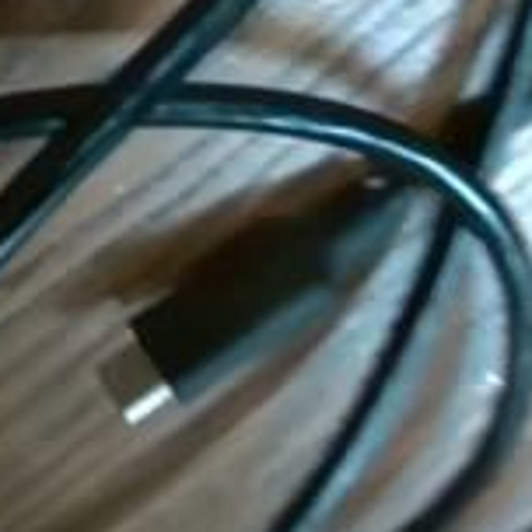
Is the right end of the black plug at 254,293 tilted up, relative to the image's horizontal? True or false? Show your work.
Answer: Ends: right 402,192; left 108,394
Result: True
